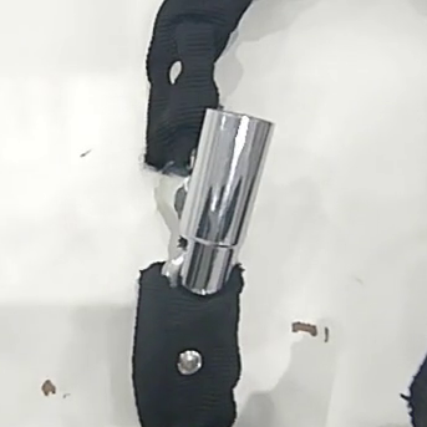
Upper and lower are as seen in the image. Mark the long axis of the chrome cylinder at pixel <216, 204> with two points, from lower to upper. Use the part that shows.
<193, 292> and <240, 113>

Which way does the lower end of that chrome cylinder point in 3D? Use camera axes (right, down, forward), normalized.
[-0.25, 0.96, 0.11]

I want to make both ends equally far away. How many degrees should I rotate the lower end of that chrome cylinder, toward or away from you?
turn it 5° toward me

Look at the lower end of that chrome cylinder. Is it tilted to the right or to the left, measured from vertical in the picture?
left

